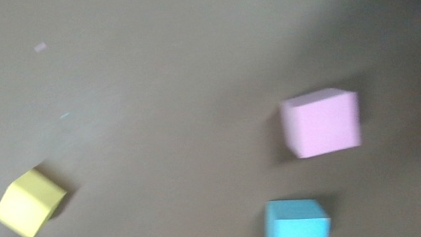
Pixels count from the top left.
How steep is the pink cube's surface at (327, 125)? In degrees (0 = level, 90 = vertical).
1°

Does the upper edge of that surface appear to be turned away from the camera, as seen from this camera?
no

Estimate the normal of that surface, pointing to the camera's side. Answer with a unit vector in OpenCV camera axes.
x=0.03, y=0.16, z=-0.99

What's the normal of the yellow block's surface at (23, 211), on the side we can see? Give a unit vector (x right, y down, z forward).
x=0.04, y=0.16, z=-0.99

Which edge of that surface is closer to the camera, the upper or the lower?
upper

